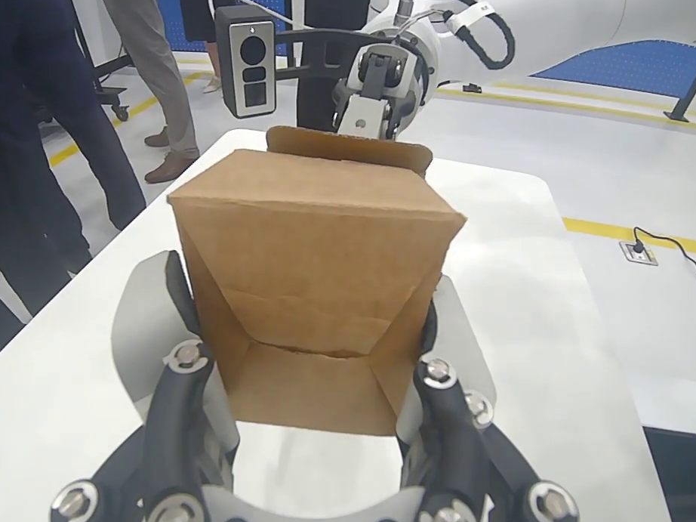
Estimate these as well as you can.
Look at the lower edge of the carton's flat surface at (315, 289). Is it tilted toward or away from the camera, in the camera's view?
Away
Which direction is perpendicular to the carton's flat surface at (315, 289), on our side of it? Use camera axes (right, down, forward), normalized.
x=0.03, y=0.54, z=-0.84
